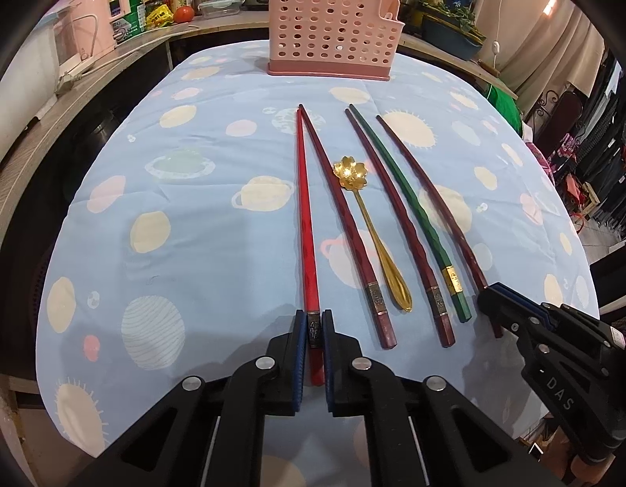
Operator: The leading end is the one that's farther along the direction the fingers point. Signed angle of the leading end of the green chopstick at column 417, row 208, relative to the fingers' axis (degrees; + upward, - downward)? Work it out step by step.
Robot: Ends: upper column 349, row 104; lower column 466, row 321
Axis, lower to upper (right, down, forward): x=-0.25, y=-0.86, z=0.45
Fingers: x=-0.01, y=-0.22, z=0.97
Result: 50
